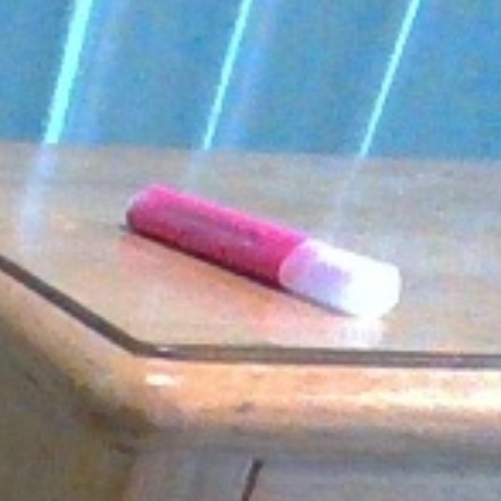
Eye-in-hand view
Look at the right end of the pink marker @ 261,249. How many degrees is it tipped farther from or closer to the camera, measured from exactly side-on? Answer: 53° closer
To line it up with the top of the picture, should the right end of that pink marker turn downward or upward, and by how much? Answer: turn it 21° up
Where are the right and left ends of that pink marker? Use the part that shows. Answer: 397,301 and 132,201
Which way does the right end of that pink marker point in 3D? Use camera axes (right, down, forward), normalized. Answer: (0.54, 0.26, -0.80)
